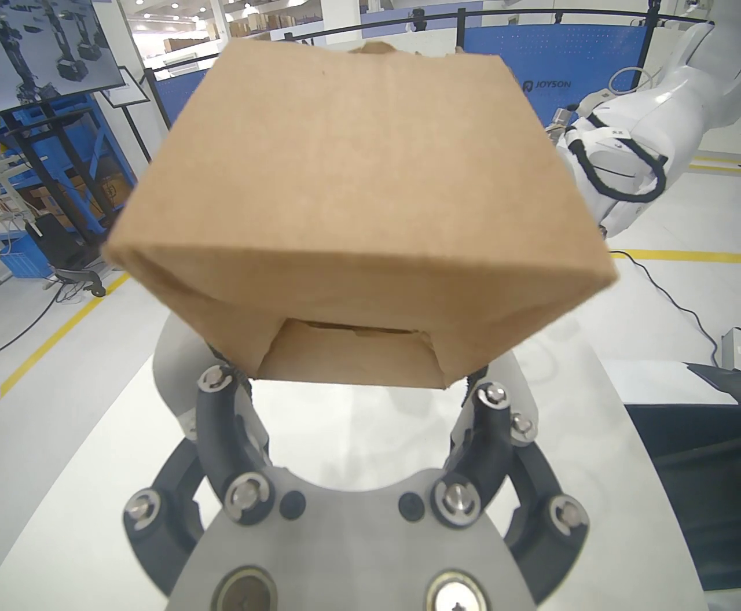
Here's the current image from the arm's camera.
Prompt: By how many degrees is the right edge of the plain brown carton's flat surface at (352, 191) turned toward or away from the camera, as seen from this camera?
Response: 3° away

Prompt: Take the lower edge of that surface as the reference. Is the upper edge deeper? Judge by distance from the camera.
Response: yes

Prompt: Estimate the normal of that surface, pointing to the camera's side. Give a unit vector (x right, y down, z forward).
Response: (0.10, -0.47, -0.88)

